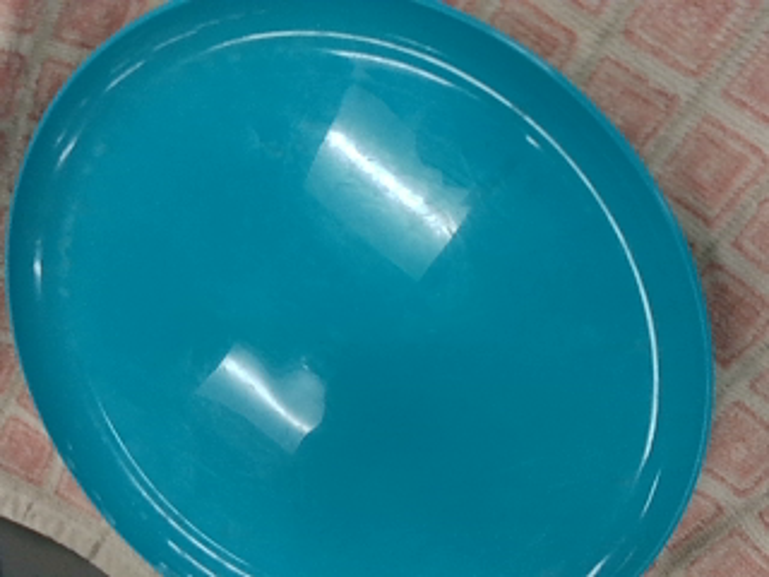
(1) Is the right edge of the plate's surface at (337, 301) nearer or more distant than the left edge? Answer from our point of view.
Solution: Nearer
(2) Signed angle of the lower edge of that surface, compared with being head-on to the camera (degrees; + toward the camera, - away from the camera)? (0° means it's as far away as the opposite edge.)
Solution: -21
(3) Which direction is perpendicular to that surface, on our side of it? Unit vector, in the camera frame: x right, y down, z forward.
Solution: [-0.32, 0.31, -0.89]
